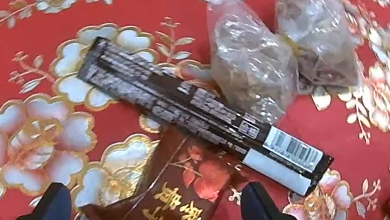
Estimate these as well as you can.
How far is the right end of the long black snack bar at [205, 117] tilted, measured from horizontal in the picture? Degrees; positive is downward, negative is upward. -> 28
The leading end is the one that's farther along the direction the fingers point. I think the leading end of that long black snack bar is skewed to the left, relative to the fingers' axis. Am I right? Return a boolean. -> True
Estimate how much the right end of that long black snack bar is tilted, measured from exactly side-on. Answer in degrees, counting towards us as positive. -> 0
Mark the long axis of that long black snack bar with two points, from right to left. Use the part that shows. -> [322, 181] and [85, 54]
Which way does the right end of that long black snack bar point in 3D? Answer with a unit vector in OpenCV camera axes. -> x=0.88, y=0.47, z=-0.04
